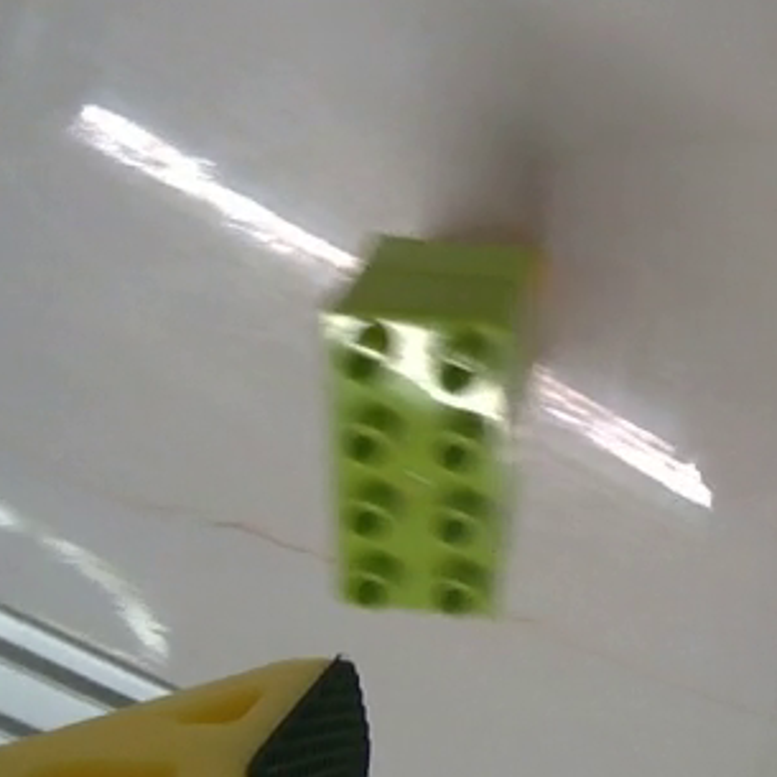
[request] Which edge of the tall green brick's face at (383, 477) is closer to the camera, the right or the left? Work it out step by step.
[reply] Normal (right, down, forward): (-0.22, 0.45, -0.86)
Result: the right edge
